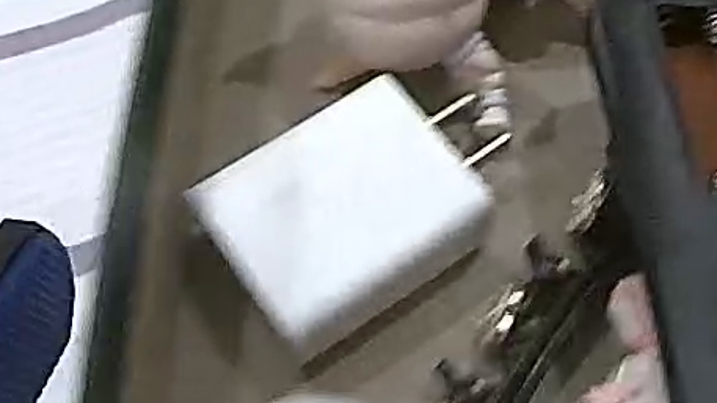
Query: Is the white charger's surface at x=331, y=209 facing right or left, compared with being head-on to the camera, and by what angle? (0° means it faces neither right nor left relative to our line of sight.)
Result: 1 deg left
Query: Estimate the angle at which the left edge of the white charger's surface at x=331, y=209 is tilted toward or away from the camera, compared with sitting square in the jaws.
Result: 3 deg toward the camera
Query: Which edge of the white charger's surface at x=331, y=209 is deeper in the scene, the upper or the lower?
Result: the upper edge
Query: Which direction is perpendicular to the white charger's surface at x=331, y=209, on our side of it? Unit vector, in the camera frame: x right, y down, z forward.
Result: x=0.01, y=-0.37, z=-0.93
